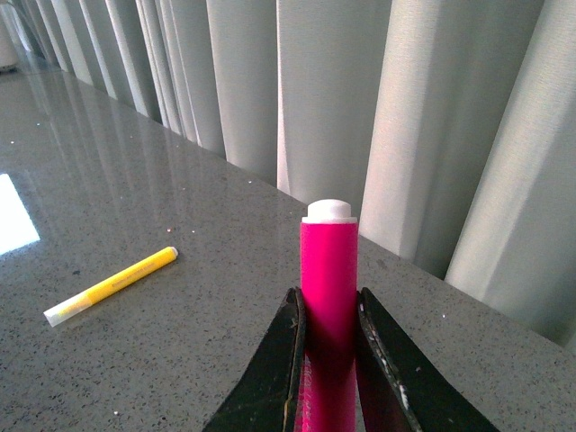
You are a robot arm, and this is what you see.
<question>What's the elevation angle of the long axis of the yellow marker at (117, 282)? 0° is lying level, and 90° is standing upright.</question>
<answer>1 degree</answer>
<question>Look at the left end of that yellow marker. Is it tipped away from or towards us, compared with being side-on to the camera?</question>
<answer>towards</answer>
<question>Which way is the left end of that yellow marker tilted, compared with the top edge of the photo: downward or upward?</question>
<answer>down</answer>
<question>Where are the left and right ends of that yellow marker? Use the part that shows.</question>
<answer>(47, 319) and (176, 250)</answer>
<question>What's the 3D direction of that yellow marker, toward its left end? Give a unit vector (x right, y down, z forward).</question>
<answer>(-0.71, 0.42, -0.57)</answer>
